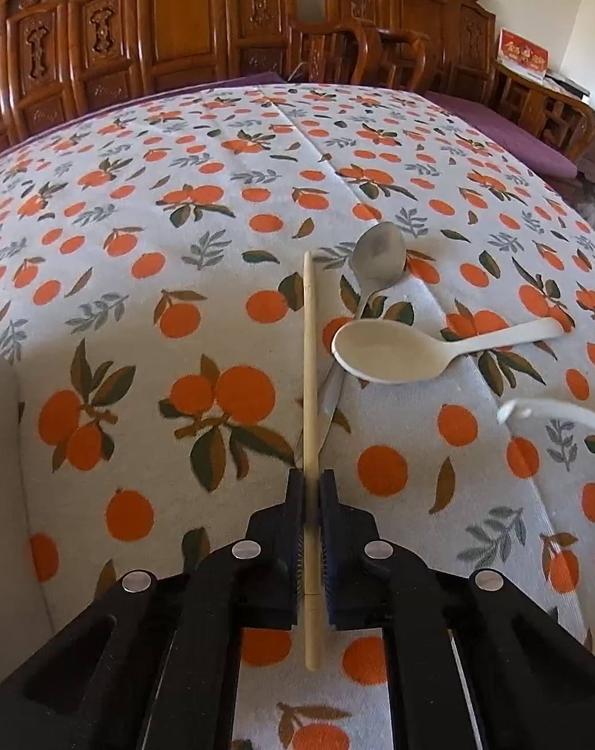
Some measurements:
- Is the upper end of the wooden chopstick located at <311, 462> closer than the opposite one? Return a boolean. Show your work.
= Ends: upper <309, 251>; lower <313, 670>
Axis, lower to upper (right, down, forward): x=0.01, y=-0.87, z=0.50
Result: False
